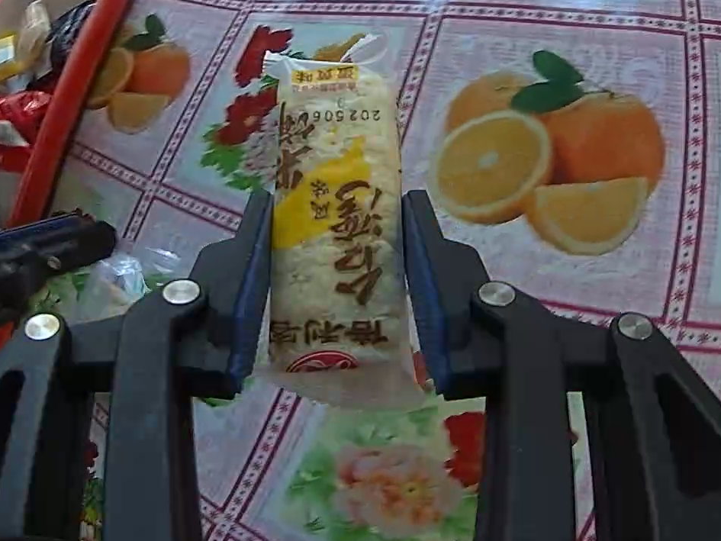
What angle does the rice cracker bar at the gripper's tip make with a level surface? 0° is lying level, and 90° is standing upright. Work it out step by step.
Ends: upper column 332, row 56; lower column 345, row 411
Axis, lower to upper (right, down, forward): [-0.05, -0.98, 0.19]
Up: [-0.36, -0.21, -0.91]
Result: 3 deg
